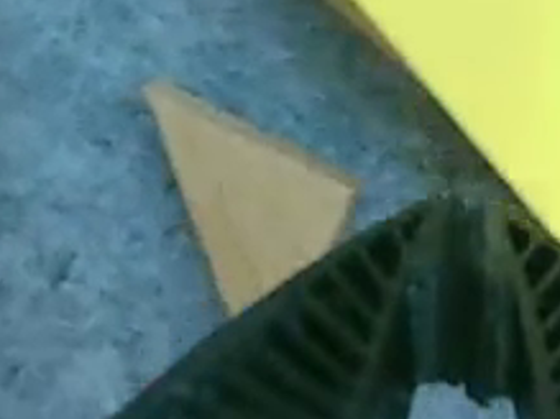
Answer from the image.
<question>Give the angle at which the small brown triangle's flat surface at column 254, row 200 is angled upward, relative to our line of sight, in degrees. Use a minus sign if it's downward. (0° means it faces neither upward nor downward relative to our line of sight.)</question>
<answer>-11</answer>
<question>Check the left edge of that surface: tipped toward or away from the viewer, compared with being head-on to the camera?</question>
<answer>away from the viewer</answer>
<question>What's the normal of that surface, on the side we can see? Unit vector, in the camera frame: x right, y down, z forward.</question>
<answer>[-0.35, 0.18, -0.92]</answer>
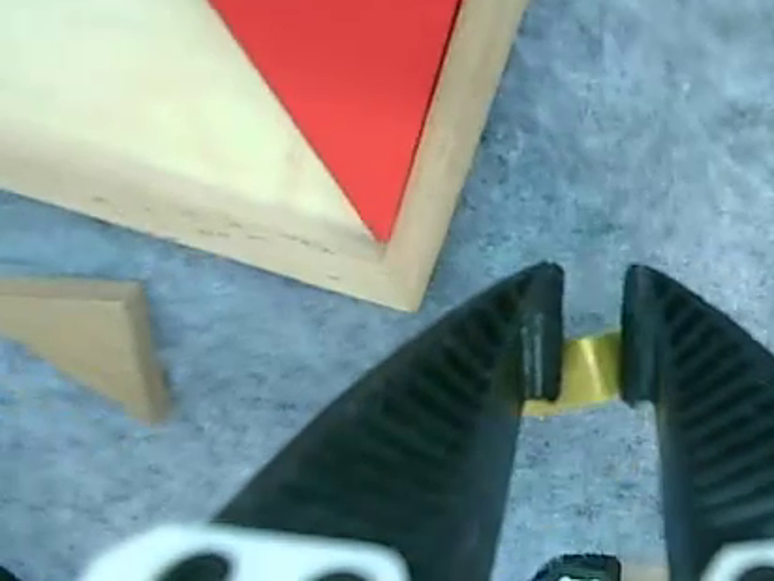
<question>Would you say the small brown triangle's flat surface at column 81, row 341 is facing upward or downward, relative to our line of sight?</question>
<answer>downward</answer>
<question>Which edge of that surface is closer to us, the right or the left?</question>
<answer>the right edge</answer>
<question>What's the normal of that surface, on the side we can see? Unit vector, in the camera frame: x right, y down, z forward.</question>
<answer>[-0.12, 0.61, -0.78]</answer>
